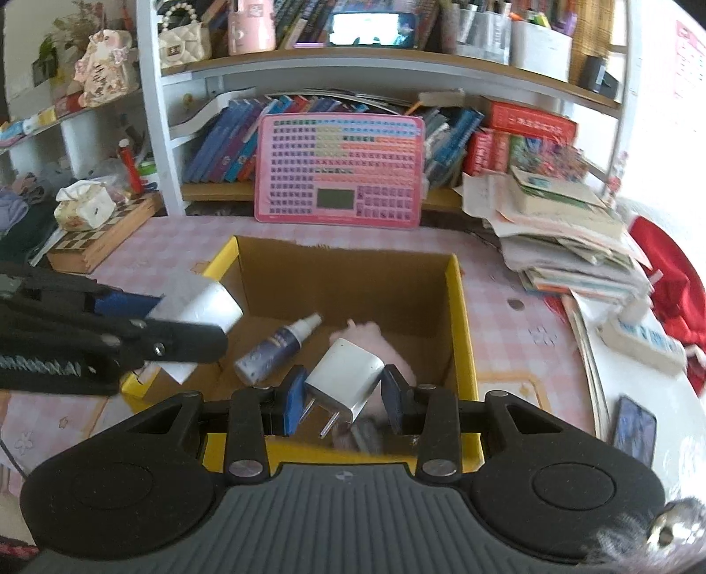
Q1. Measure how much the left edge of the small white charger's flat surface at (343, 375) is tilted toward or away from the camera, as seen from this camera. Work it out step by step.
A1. Normal (right, down, forward): x=0.01, y=-0.60, z=-0.80
Result: Away by 1 degree.

